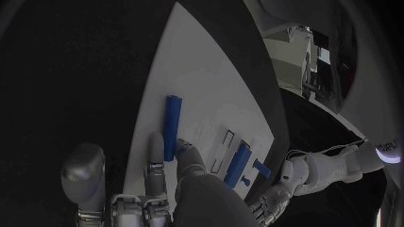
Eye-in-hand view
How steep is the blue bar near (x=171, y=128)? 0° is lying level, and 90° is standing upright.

5°

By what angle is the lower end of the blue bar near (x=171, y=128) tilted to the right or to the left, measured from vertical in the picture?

left by 6°

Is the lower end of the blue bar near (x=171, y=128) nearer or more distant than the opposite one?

more distant

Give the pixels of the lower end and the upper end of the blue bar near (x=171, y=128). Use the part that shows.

(x=167, y=161) and (x=174, y=95)

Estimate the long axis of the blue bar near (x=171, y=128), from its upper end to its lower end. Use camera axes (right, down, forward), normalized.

[-0.23, 0.95, 0.23]

